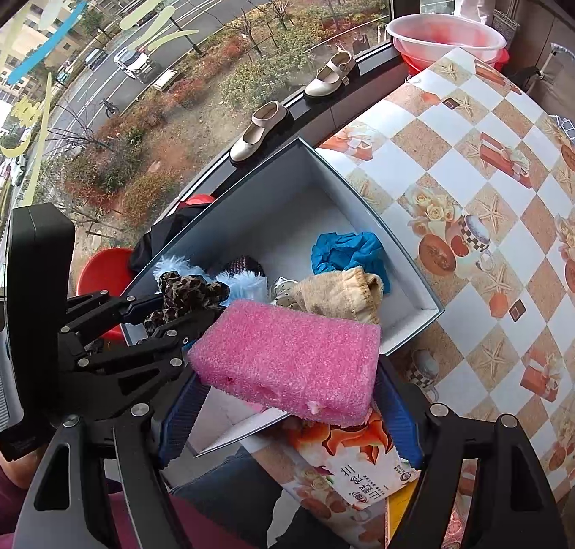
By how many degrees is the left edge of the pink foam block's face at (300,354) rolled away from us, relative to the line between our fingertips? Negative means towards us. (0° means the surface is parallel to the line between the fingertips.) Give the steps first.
Normal (right, down, forward): (-0.04, -0.82, -0.56)
Line between the fingertips: (1.00, 0.00, -0.01)
Result: 3
